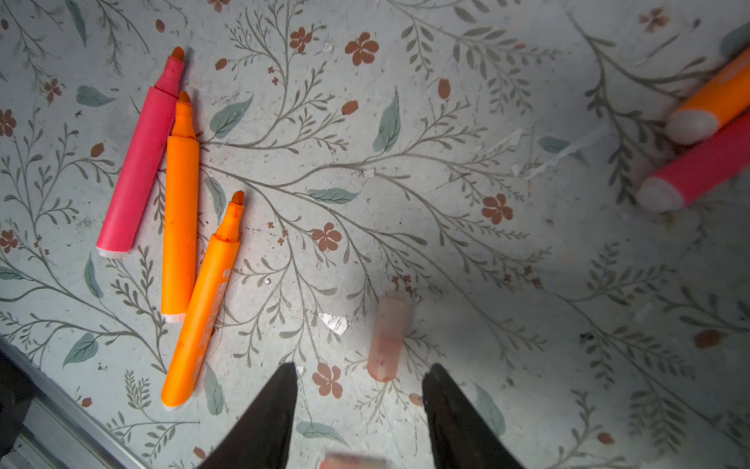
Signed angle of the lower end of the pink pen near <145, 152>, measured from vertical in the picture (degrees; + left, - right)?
19
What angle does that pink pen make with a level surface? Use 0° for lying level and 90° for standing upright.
0 degrees
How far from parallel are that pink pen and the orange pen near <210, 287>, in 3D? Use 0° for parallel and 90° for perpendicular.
4 degrees
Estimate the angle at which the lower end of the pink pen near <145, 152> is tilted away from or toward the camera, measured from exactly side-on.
Away from the camera by 8 degrees
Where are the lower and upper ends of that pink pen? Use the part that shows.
<109, 257> and <181, 48>
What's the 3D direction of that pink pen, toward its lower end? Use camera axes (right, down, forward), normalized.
[-0.41, 0.91, 0.08]
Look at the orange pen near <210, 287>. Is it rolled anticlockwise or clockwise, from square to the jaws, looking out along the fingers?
Clockwise
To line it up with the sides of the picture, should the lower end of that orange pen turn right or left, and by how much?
Turn it right by 18 degrees
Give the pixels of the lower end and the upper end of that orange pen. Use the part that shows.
<171, 407> and <241, 191>
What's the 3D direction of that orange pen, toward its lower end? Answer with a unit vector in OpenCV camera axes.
[-0.35, 0.93, 0.05]
